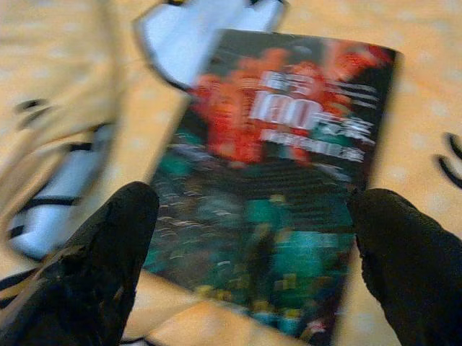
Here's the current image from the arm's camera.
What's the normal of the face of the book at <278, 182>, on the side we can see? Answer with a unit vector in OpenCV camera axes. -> (-0.17, -0.36, -0.92)
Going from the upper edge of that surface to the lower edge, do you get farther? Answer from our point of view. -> No.
